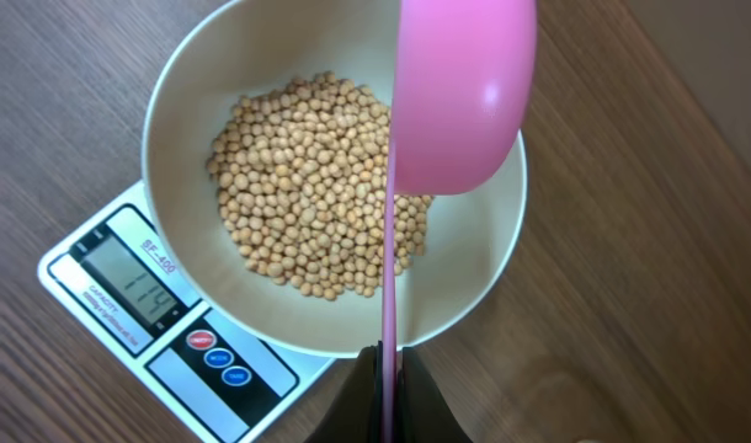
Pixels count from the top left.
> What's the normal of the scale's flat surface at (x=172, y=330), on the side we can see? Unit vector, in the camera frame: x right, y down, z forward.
[0.14, -0.02, -0.99]
